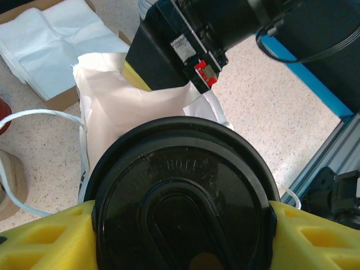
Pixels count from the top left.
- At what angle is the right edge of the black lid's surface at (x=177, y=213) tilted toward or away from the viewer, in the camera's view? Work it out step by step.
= Normal (right, down, forward): x=0.06, y=-0.05, z=-1.00
Result: Away by 3°
